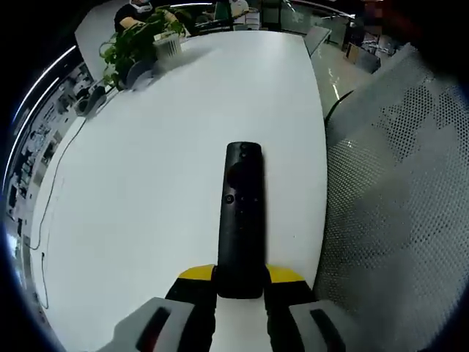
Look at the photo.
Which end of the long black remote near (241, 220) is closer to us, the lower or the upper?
Lower
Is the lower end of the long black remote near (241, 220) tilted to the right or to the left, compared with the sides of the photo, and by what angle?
2 degrees left
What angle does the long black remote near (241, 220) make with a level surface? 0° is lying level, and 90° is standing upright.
1 degree
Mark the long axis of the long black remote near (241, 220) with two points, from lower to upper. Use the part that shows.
(239, 298) and (243, 141)
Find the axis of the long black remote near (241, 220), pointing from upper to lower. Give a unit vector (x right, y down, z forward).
x=-0.05, y=0.88, z=-0.47
